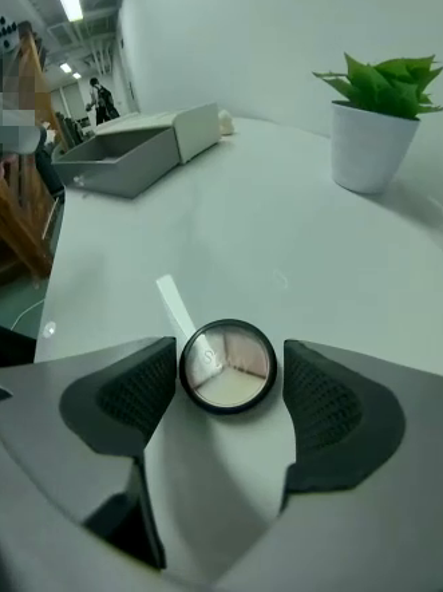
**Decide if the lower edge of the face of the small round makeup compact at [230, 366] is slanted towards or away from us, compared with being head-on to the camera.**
Towards.

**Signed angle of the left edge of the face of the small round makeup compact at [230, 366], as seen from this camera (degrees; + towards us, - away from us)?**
-6

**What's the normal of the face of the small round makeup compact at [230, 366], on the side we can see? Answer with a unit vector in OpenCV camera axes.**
x=-0.14, y=-0.49, z=-0.86

